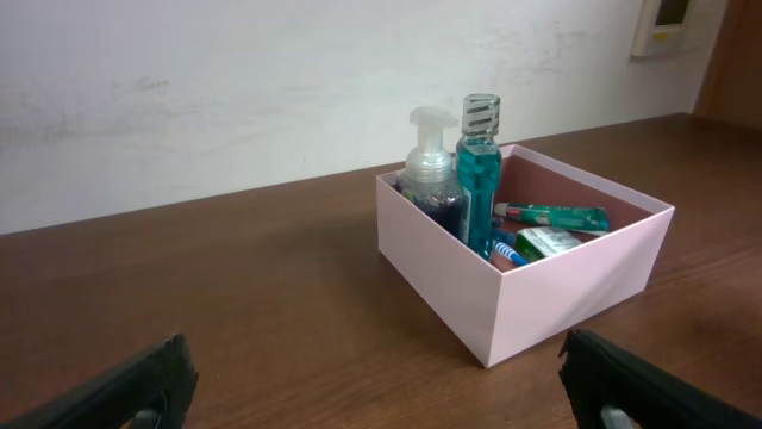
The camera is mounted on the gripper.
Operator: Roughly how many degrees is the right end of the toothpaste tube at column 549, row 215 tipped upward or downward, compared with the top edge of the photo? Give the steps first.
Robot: Ends: right column 610, row 223; left column 494, row 208
Result: 7° downward.
